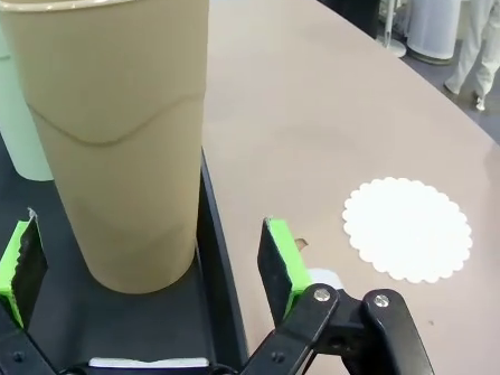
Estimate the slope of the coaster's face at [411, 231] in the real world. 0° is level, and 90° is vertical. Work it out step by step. Normal (right, down, forward): x=0.05, y=-0.76, z=-0.65
Up: x=0.06, y=-0.76, z=-0.64
Result: 1 degree
